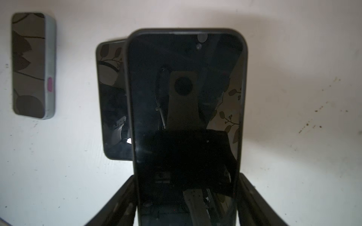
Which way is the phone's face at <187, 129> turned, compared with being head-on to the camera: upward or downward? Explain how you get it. Normal (right, down, forward): [-0.06, 0.15, -0.99]
Result: Downward
